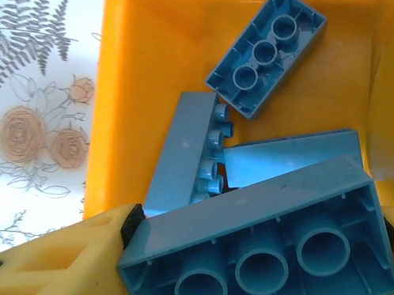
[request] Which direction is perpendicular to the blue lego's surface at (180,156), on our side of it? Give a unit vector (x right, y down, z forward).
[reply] [-0.30, -0.45, -0.84]
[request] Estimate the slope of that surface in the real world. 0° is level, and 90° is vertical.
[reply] 31°
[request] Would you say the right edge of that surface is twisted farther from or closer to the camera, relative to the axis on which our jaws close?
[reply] Closer
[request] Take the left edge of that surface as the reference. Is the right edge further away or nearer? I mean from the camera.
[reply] Nearer
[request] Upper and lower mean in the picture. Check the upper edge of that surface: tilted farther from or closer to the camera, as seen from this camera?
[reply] Farther
